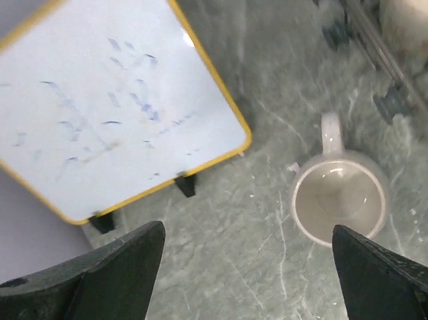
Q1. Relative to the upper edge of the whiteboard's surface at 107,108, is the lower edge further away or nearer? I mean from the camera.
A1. further away

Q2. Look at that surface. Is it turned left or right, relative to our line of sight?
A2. left

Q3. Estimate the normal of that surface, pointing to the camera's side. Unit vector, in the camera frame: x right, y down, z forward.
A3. (-0.13, 0.52, -0.85)

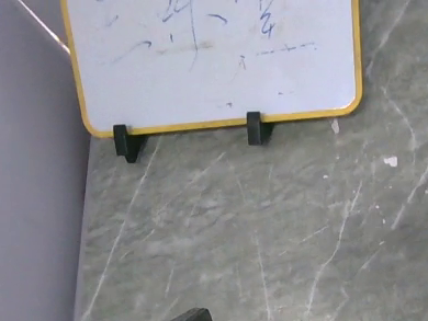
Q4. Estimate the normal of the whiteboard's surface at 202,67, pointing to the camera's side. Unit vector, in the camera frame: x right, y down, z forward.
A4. (-0.43, 0.02, -0.90)

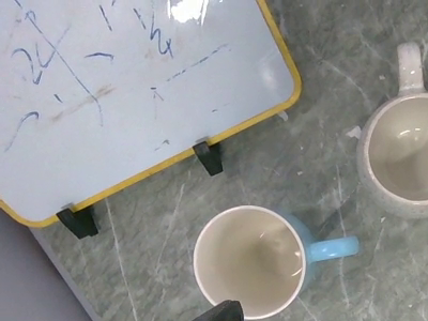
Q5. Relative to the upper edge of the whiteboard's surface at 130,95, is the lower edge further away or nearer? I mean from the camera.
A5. further away

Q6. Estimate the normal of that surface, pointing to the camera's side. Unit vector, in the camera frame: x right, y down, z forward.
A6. (-0.12, 0.41, -0.91)

